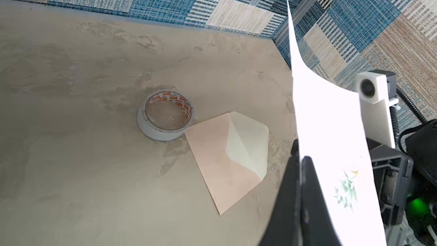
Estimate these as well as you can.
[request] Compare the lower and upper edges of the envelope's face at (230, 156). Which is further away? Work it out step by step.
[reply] Normal (right, down, forward): (0.45, -0.50, -0.74)
Result: Upper
